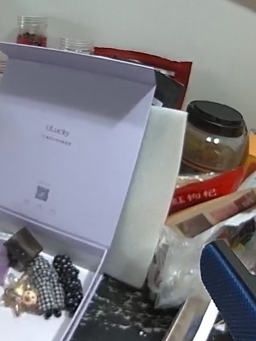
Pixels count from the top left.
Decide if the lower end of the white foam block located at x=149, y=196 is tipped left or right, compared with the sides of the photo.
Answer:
left
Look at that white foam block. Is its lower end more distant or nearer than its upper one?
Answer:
more distant
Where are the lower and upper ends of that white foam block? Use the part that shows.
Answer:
x=123, y=283 and x=171, y=108
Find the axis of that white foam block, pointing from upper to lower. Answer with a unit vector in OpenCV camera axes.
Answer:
x=-0.23, y=0.95, z=0.21
